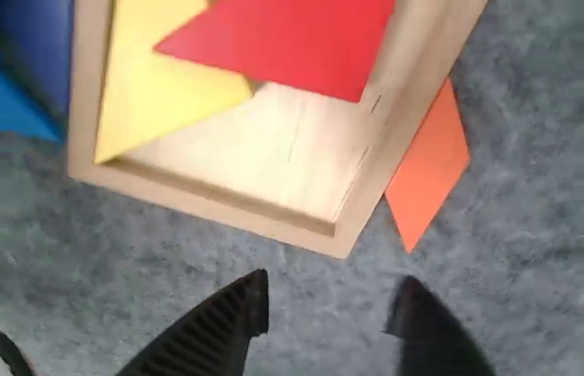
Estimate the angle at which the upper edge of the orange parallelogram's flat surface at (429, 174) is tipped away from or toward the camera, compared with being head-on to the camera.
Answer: 29° toward
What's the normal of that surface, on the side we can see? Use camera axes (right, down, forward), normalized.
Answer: x=-0.03, y=0.49, z=-0.87
